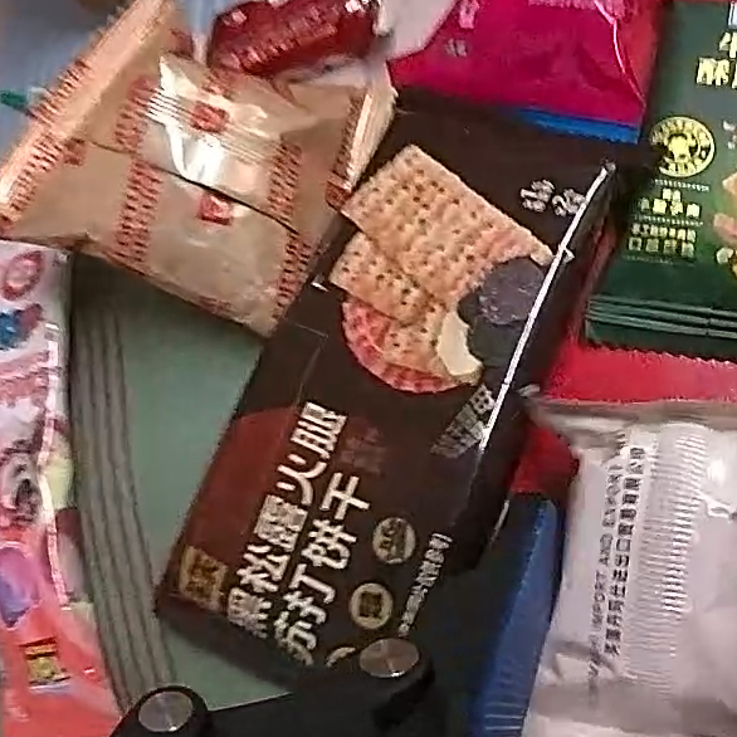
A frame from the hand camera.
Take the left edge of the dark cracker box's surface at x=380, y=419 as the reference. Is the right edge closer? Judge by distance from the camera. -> Yes.
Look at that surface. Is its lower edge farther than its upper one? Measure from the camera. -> No.
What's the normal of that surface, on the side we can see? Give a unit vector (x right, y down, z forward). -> (-0.35, -0.32, -0.88)
